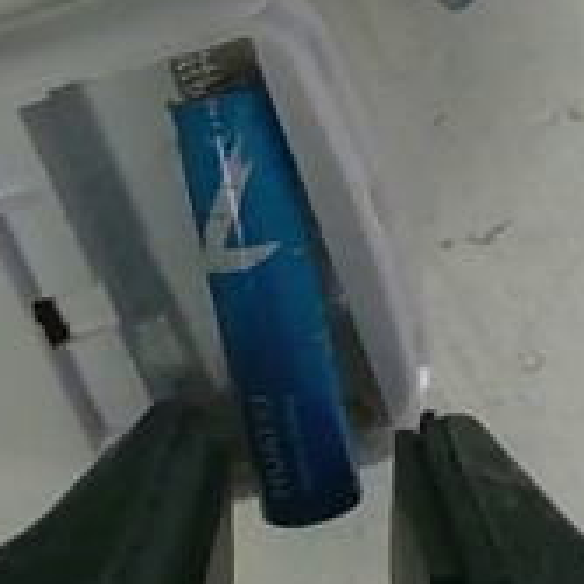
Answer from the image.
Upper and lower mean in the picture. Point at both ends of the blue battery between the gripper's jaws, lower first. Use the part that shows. (320, 521) and (208, 57)
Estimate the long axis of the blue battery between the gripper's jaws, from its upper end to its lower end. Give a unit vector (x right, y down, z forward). x=0.23, y=0.95, z=0.22
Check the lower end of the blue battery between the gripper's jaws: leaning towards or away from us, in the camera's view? Away
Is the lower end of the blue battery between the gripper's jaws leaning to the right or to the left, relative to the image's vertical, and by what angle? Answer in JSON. {"direction": "right", "degrees": 14}
